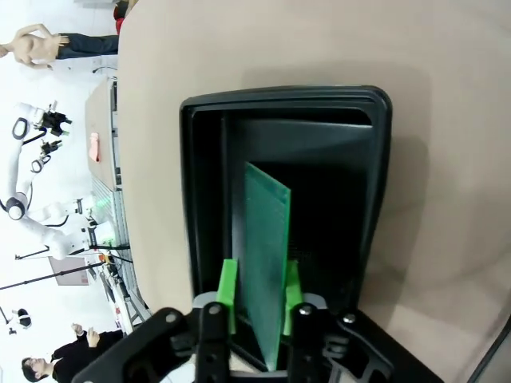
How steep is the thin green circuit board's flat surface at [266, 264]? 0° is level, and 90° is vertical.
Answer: 23°.
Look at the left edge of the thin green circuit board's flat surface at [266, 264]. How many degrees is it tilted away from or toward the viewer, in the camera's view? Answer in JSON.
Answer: {"direction": "away", "degrees": 71}
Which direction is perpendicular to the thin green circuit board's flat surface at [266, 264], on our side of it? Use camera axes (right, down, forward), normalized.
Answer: (-0.95, 0.01, -0.30)
